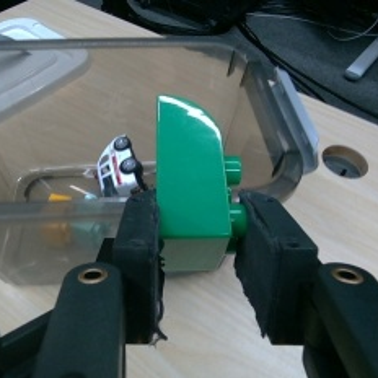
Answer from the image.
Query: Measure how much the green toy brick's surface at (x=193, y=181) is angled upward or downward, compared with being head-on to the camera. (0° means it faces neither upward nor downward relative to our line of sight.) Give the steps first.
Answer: Normal (right, down, forward): x=0.03, y=-0.45, z=-0.89
Result: 28 deg upward
